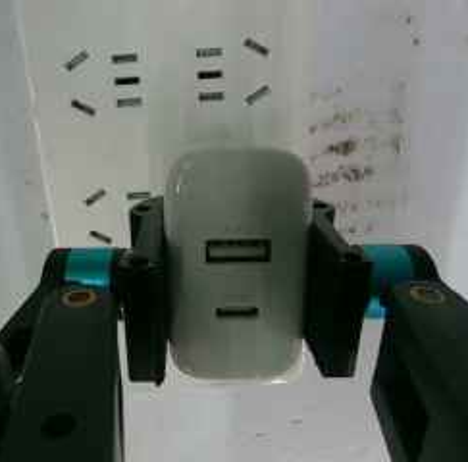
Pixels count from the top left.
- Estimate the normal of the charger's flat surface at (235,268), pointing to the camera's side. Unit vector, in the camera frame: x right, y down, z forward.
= x=0.10, y=0.23, z=-0.97
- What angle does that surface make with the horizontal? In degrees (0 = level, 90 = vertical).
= 4°.
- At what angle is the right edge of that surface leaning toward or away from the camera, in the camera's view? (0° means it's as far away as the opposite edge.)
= 6° away.
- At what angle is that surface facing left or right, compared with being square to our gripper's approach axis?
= 1° left.
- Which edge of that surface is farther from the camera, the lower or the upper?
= Lower.
